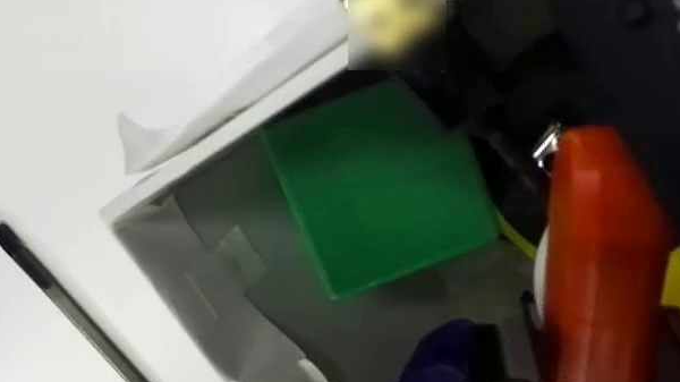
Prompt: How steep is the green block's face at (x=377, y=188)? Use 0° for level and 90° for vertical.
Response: 35 degrees.

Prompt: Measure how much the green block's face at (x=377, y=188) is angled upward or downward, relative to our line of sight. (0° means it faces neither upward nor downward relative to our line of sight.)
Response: 13 degrees down.

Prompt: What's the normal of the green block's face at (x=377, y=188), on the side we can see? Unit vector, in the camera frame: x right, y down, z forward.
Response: x=-0.01, y=0.22, z=-0.97

